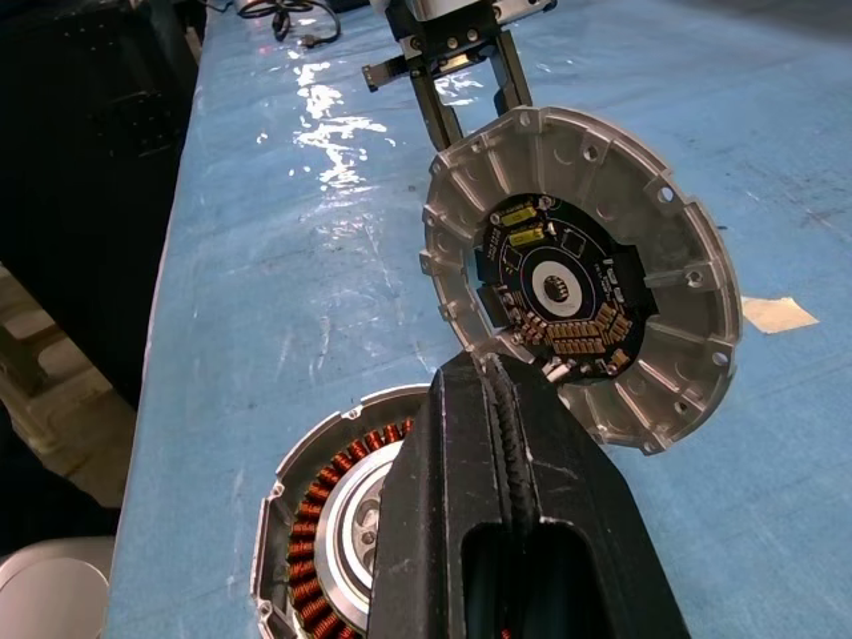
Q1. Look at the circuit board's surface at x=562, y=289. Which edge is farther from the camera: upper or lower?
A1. Lower

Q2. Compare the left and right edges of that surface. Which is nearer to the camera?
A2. Right

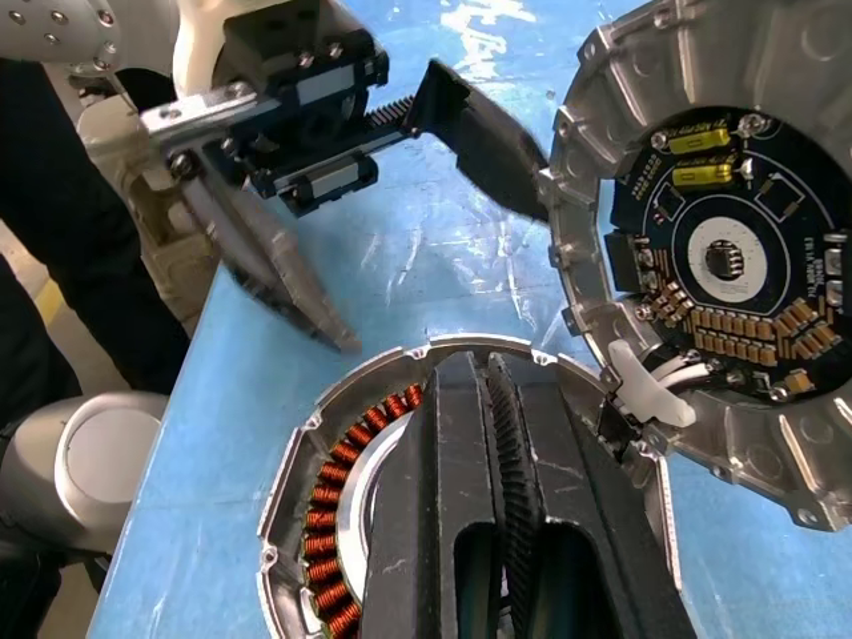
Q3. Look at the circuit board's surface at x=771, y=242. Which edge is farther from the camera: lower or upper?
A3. Lower

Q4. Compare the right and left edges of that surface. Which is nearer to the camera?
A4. Right

